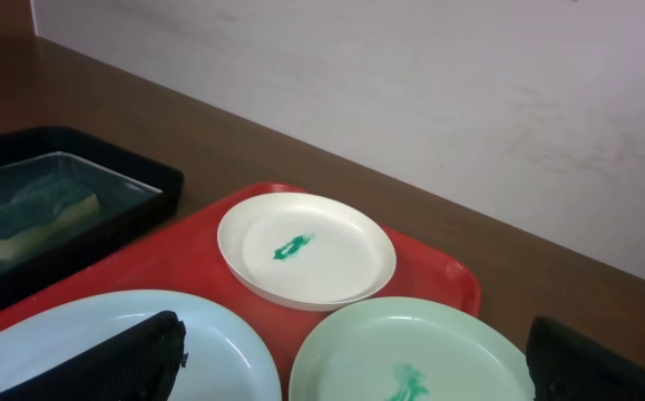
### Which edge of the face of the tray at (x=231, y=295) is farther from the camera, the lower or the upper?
upper

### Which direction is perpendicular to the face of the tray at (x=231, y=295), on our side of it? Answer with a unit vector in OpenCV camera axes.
[0.22, -0.85, -0.49]

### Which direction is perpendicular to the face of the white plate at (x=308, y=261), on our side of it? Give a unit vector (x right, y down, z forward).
[0.22, -0.83, -0.52]

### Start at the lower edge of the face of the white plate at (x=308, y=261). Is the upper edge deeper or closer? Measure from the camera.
deeper

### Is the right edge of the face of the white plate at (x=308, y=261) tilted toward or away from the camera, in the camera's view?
away

